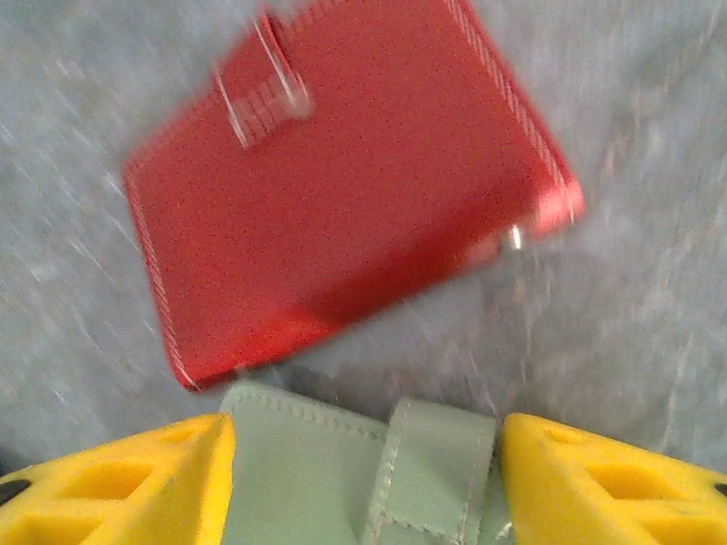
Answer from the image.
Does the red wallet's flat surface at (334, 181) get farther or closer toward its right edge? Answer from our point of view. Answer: closer
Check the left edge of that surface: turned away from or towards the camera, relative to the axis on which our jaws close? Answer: away
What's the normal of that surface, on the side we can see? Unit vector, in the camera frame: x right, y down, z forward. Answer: (-0.37, -0.03, -0.93)
